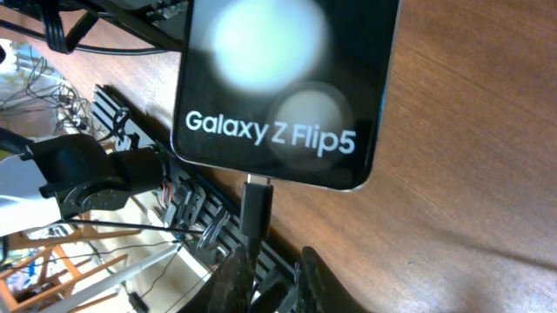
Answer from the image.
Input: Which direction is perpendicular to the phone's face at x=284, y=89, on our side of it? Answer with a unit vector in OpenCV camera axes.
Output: x=-0.26, y=0.02, z=-0.96
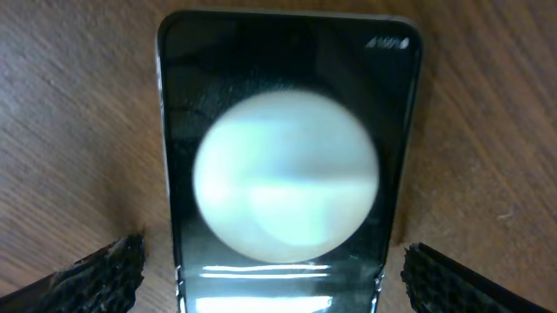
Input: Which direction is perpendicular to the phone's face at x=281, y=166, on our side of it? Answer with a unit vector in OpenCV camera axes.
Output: x=0.06, y=0.26, z=-0.96
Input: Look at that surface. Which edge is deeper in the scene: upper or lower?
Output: Lower
